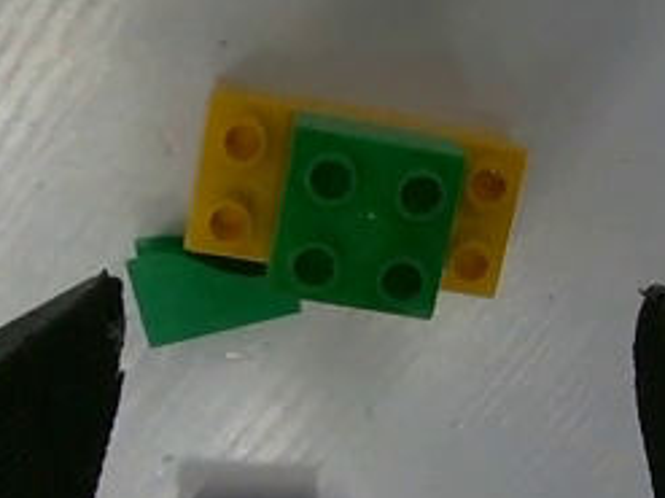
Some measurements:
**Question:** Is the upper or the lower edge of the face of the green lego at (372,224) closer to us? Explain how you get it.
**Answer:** Normal (right, down, forward): (0.00, 0.23, -0.97)
Result: The upper edge.

